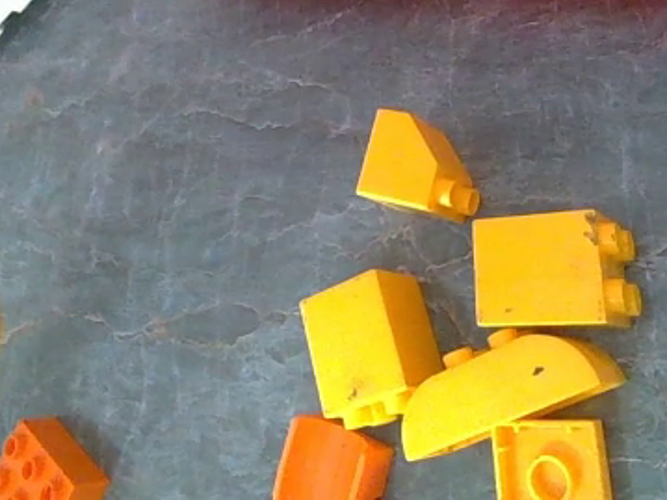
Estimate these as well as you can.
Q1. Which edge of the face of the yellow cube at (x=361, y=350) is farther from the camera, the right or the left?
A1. left

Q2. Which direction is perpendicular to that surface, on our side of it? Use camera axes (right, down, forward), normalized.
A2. (-0.54, -0.13, -0.83)

